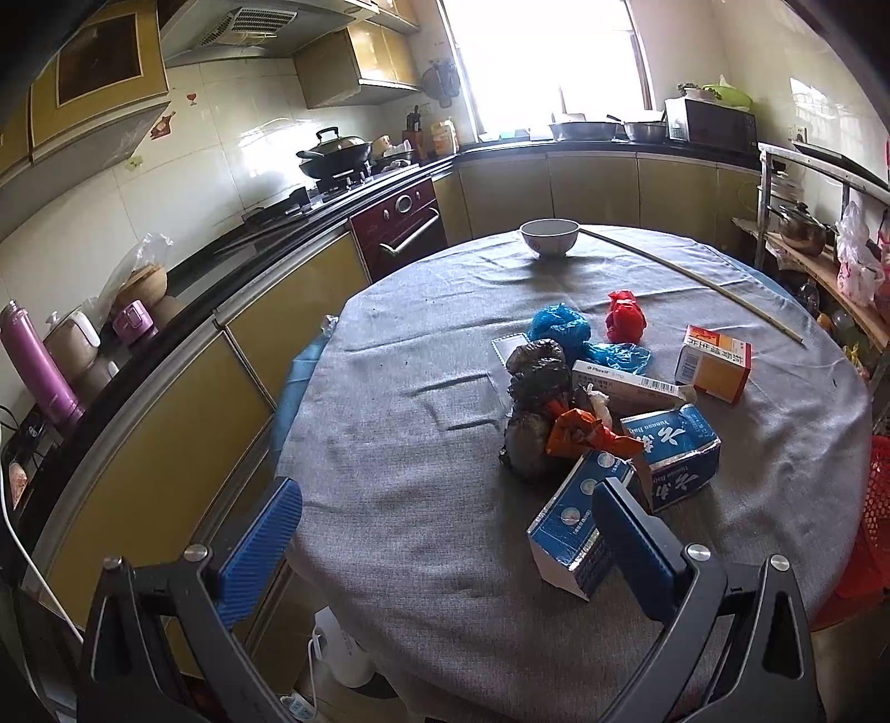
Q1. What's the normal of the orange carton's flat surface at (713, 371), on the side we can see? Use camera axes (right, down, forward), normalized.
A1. x=-0.68, y=0.46, z=-0.57

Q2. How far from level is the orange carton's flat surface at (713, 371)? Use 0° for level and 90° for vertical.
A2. 83 deg

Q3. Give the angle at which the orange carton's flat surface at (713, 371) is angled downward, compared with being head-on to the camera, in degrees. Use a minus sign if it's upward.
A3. 28

